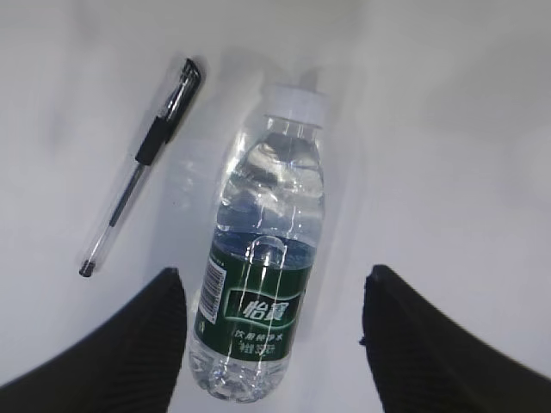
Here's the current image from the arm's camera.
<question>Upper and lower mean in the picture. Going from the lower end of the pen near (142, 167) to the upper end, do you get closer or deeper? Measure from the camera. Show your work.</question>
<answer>Ends: upper (197, 64); lower (82, 276)
Axis, lower to upper (right, down, forward): [0.52, -0.82, -0.24]
Result: closer</answer>
